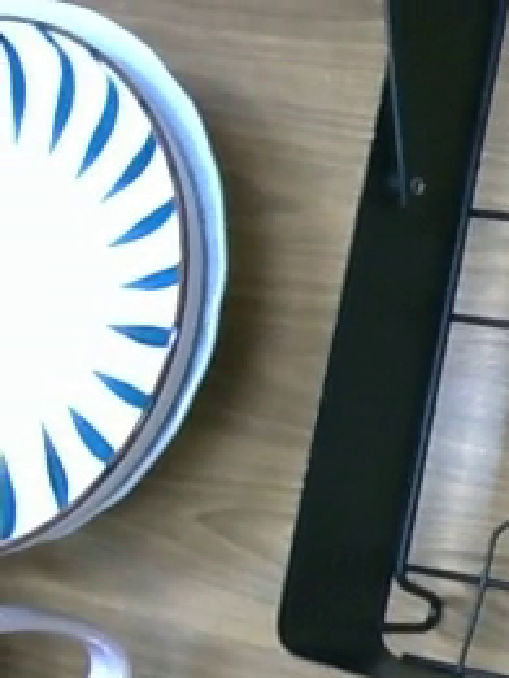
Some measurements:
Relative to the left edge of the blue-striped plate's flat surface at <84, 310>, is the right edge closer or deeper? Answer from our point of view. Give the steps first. Normal (right, down, forward): [-0.71, -0.25, -0.66]
Result: Closer.
